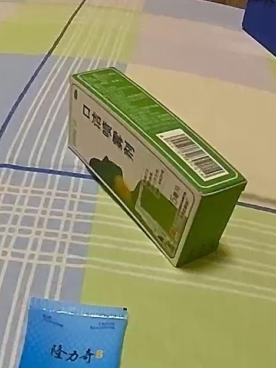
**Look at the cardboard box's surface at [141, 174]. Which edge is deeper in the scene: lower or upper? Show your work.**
Normal (right, down, forward): x=-0.81, y=0.28, z=-0.52
Result: Lower.

